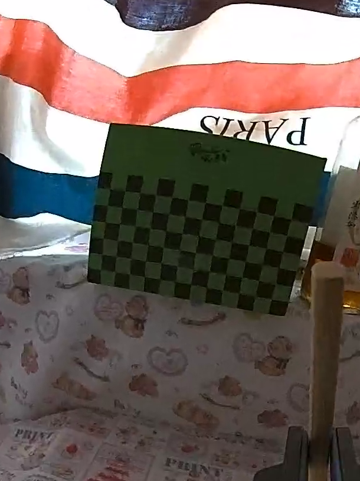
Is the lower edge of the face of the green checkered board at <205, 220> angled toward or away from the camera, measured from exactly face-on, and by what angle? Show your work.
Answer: Normal (right, down, forward): x=-0.20, y=0.17, z=-0.96
Result: 7° away.
